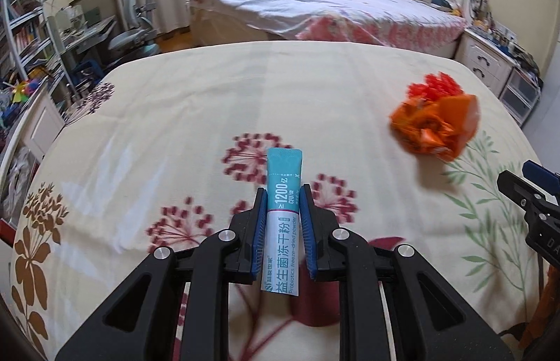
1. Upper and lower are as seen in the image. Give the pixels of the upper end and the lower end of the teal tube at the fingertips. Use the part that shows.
(284,148) and (280,295)
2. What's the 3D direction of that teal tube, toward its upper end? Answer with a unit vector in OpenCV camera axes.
[0.04, -0.86, 0.52]
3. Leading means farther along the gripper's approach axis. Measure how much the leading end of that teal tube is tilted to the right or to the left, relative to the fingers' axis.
Right by 2 degrees
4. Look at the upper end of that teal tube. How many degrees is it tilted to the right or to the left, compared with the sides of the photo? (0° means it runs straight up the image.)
Right by 2 degrees
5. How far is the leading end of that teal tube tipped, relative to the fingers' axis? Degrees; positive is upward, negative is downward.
33
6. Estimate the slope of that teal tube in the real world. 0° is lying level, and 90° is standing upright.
1 degree
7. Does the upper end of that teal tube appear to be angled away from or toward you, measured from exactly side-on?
Away
